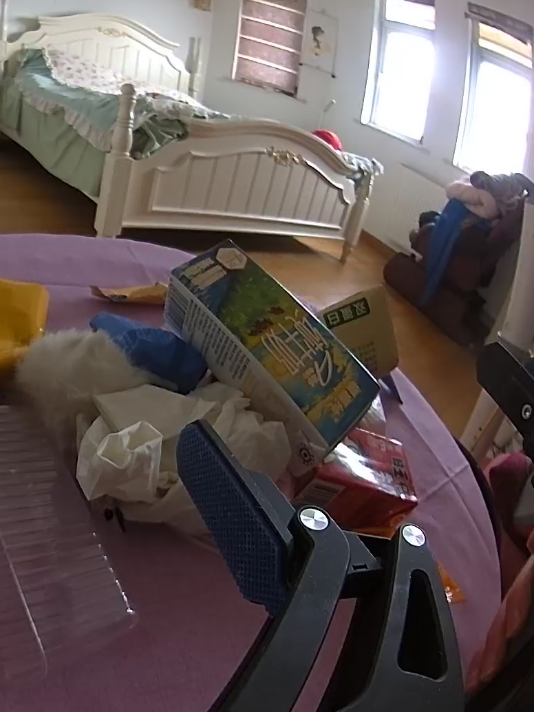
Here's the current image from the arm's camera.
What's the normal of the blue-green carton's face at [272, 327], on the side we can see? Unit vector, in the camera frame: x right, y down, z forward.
(0.27, -0.53, -0.81)
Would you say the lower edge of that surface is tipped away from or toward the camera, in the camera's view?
Toward.
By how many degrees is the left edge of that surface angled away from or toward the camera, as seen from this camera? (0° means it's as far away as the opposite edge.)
19° toward.
